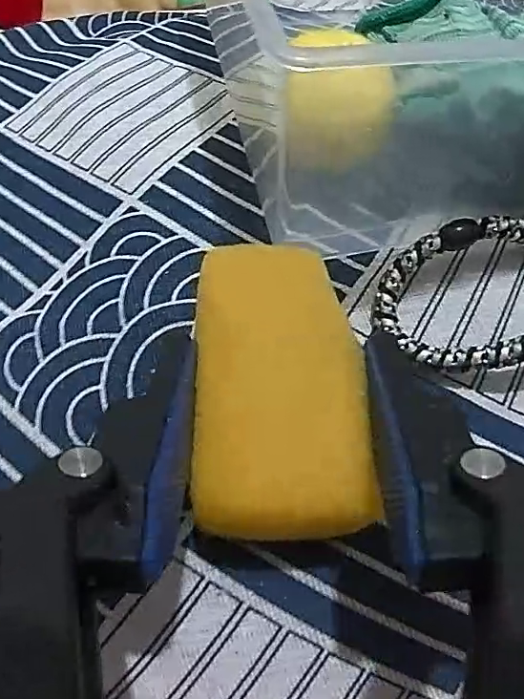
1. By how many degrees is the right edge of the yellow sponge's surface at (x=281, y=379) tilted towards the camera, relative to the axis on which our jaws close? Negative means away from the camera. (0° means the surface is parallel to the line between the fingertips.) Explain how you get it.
Normal (right, down, forward): (0.00, -0.53, -0.85)
Line between the fingertips: (1.00, 0.01, -0.02)
Result: -1
